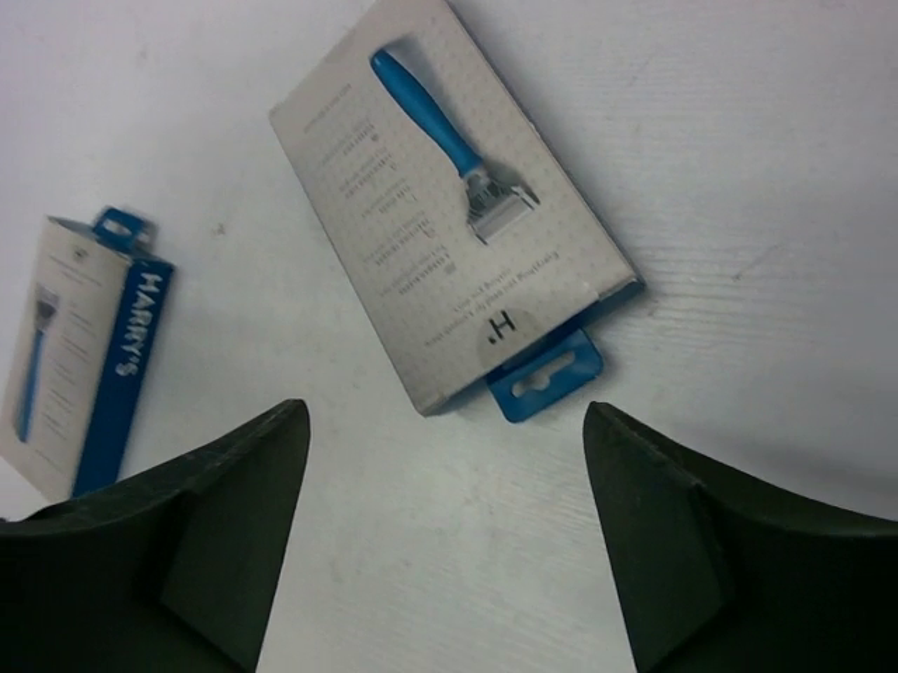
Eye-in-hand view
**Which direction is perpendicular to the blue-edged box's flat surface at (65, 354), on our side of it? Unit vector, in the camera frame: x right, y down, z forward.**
[-0.46, -0.03, -0.89]

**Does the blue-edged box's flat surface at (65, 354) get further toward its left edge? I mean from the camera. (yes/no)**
Yes.

